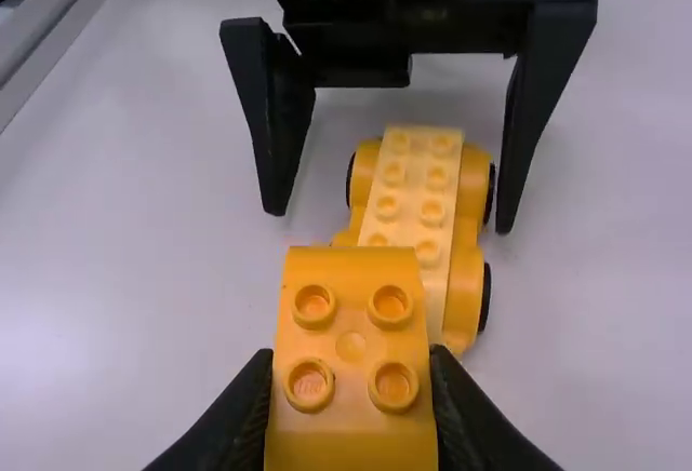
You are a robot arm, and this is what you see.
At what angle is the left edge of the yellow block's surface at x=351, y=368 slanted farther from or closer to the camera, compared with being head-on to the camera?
Farther from the camera by 2°
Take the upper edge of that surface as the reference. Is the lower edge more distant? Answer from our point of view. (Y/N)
N
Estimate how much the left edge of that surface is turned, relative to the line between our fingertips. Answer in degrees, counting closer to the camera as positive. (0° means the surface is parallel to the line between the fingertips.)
-2
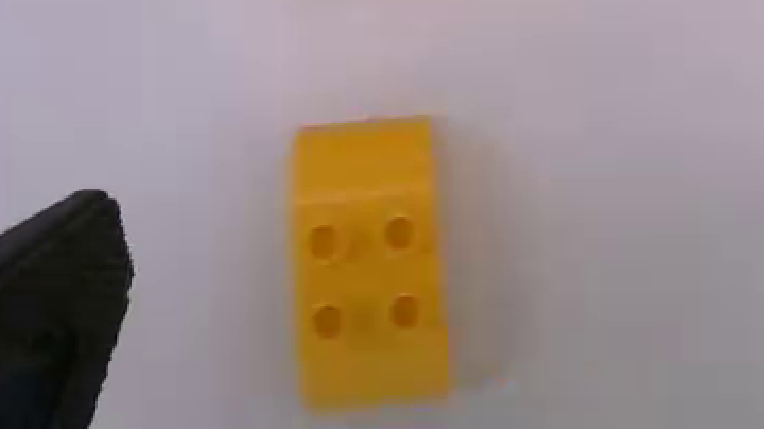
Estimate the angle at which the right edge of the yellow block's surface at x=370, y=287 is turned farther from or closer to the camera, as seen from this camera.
Closer to the camera by 1°
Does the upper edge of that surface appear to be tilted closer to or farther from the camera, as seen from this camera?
Closer to the camera
